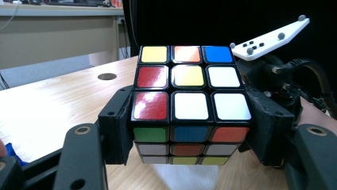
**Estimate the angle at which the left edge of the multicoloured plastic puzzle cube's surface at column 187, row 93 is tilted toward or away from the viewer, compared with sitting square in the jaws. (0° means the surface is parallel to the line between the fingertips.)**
0 deg

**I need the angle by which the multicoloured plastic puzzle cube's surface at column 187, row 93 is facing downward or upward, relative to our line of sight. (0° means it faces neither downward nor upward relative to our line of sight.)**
up by 37 deg

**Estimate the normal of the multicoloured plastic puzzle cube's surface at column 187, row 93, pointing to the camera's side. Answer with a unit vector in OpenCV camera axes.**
(0.00, -0.59, -0.81)

